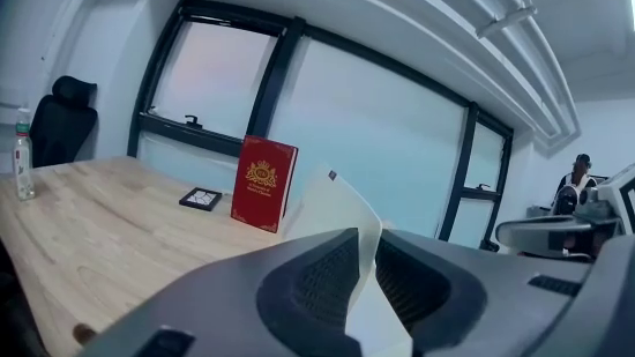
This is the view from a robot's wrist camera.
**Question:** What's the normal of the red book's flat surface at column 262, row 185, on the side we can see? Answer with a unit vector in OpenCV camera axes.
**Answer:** [-0.21, 0.13, -0.97]

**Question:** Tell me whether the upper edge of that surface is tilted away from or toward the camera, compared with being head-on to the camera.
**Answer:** Toward.

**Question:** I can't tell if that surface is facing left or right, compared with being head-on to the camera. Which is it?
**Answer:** Left.

